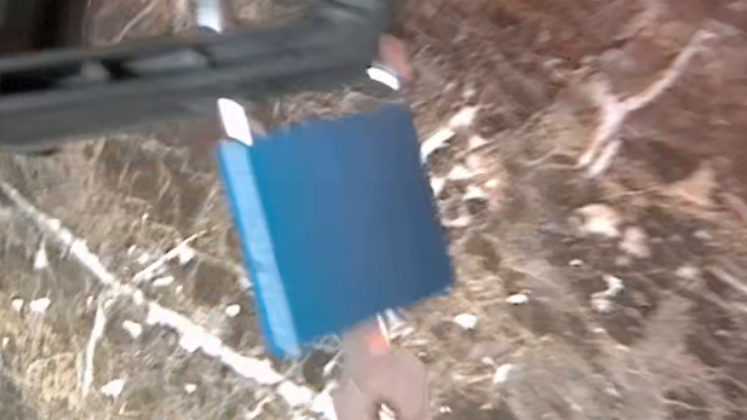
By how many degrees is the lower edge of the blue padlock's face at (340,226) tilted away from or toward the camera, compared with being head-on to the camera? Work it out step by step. Normal (right, down, forward): (0.26, 0.01, -0.97)
Result: Away by 1°.
